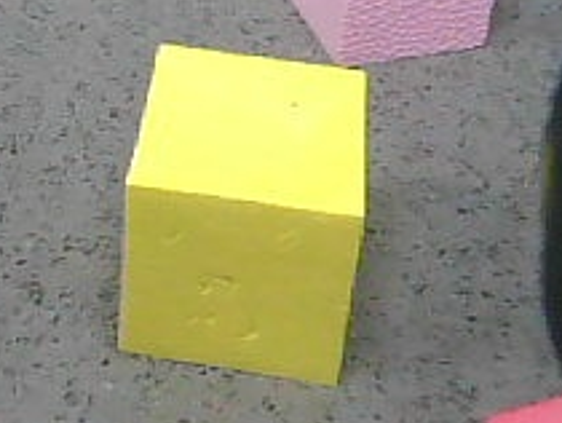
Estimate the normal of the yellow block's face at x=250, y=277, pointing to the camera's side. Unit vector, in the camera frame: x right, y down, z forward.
(-0.09, 0.68, -0.73)

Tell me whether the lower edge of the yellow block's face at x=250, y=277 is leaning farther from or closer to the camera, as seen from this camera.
farther

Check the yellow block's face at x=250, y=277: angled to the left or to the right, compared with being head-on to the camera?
left

